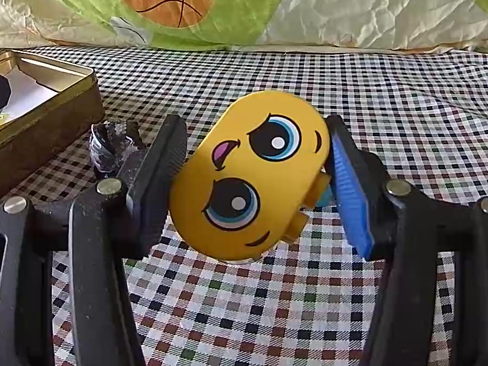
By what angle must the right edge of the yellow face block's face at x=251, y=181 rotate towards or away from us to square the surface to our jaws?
Turn it 2 degrees away from us.
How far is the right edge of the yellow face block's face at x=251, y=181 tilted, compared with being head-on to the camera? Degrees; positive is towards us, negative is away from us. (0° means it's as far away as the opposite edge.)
2
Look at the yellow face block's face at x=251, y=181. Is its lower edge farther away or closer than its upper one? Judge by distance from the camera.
Closer.
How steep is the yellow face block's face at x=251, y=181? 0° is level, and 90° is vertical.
30 degrees.
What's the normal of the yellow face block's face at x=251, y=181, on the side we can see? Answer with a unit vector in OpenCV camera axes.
x=-0.05, y=-0.27, z=-0.96
